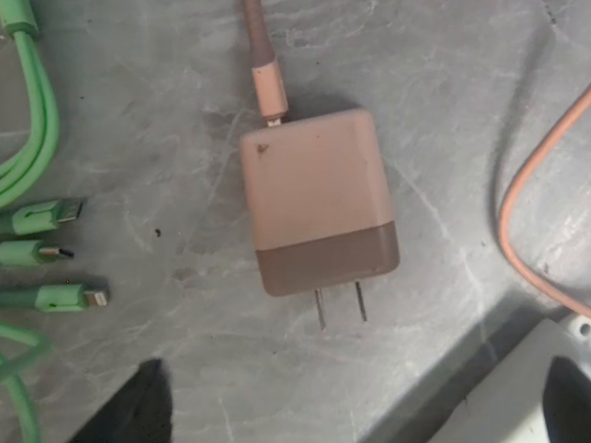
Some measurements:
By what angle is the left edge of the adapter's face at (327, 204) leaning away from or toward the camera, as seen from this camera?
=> 5 degrees away from the camera.
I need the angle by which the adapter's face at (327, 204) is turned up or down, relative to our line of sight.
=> 9 degrees down.
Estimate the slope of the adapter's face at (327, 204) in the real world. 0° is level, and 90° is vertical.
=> 3 degrees.
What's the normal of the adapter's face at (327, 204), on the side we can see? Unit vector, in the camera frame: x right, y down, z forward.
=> [-0.14, 0.19, -0.97]
